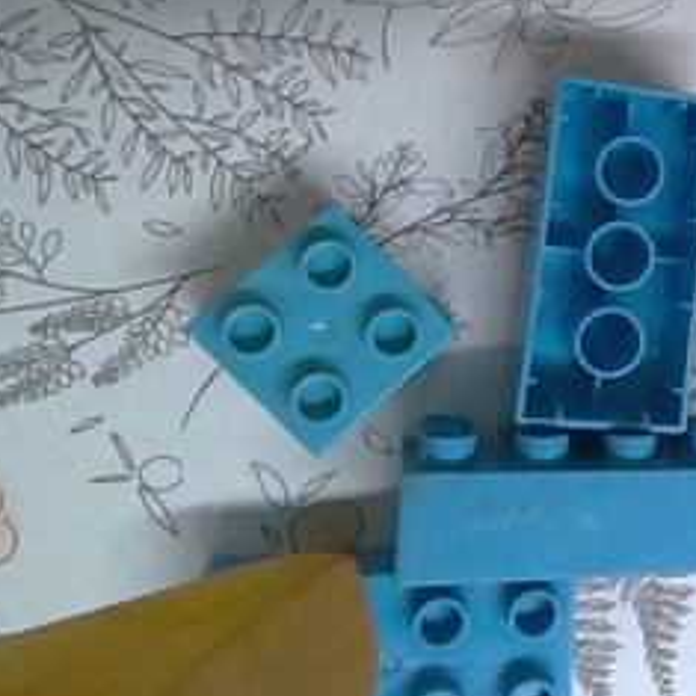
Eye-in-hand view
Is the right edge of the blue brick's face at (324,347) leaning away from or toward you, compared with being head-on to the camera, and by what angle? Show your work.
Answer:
Normal (right, down, forward): x=-0.02, y=0.09, z=-1.00
Result: Toward me by 2°.
